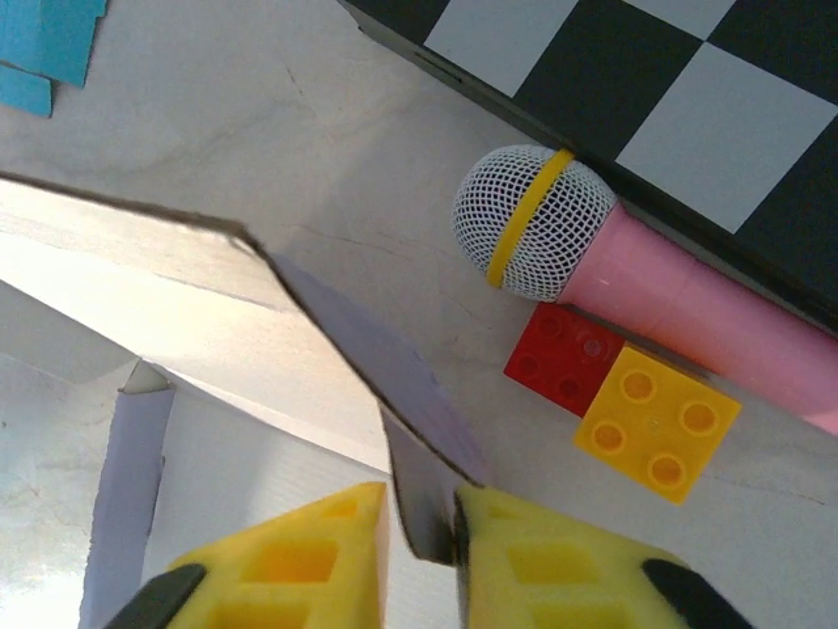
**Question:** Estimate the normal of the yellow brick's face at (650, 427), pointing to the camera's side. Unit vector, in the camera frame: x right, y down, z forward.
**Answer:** (-0.33, -0.08, -0.94)

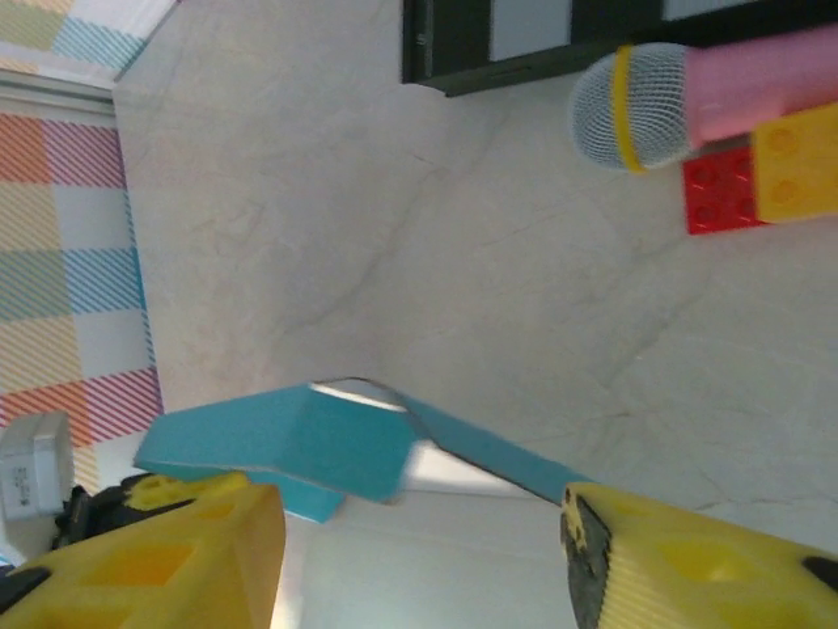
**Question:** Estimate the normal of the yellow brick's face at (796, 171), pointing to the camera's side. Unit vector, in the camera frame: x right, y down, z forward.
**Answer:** (-0.69, 0.13, -0.71)

